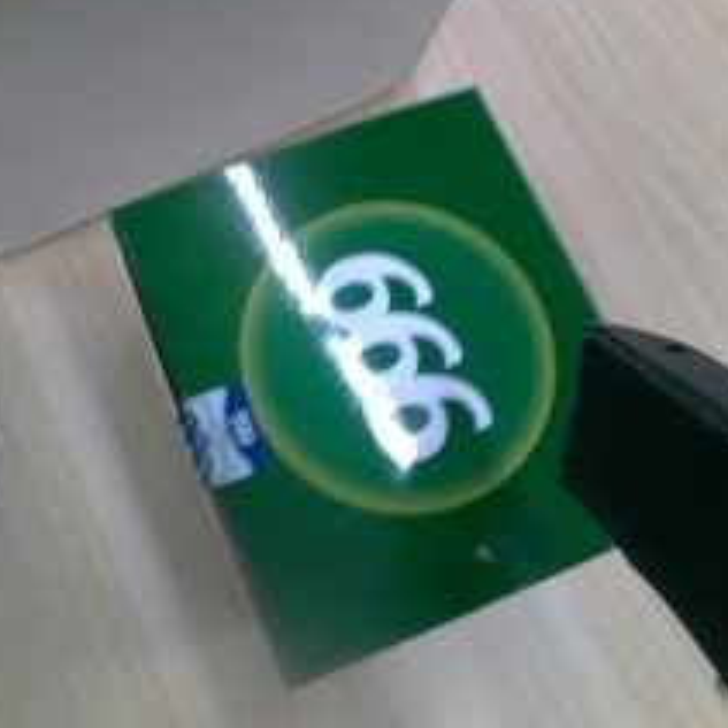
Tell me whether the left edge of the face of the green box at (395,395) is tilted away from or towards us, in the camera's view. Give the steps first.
Normal (right, down, forward): x=0.18, y=-0.20, z=-0.96
Result: towards

